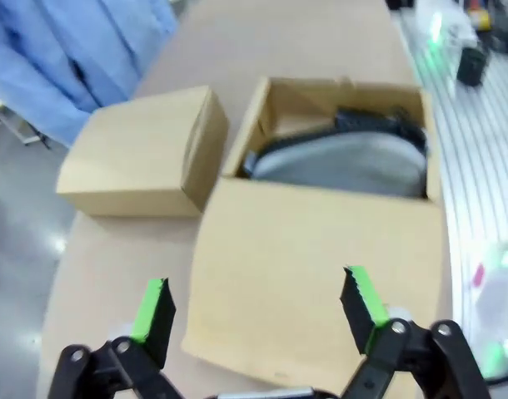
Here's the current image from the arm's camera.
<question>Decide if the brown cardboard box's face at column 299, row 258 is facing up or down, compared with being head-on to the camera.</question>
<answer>Up.</answer>
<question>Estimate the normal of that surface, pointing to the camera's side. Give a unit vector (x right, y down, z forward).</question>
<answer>x=-0.27, y=-0.42, z=-0.87</answer>
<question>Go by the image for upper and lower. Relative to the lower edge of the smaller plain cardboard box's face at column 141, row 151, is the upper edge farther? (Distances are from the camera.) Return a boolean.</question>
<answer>True</answer>
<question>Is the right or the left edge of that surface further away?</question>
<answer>Left.</answer>
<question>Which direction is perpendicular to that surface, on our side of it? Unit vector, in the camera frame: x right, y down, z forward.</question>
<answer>x=-0.23, y=-0.46, z=-0.86</answer>
